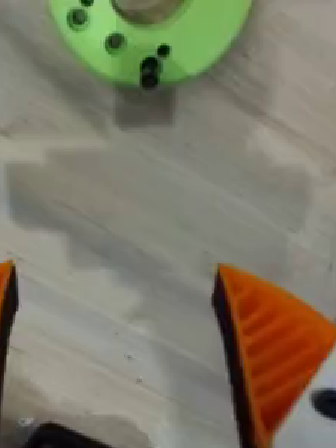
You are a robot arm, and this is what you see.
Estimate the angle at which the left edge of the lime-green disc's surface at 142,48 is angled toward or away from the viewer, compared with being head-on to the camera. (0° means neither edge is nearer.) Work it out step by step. Normal (right, down, forward): [0.08, 0.45, -0.89]
Result: 3 degrees toward.
